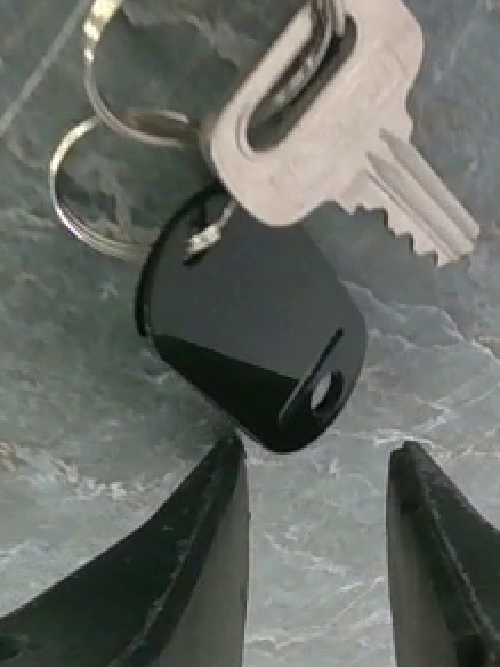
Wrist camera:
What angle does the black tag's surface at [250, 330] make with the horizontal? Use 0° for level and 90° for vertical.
25°
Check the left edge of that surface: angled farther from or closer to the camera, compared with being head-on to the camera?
closer
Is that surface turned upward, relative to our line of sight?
no
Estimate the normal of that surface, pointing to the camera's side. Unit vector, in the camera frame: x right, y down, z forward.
x=0.66, y=0.43, z=-0.62
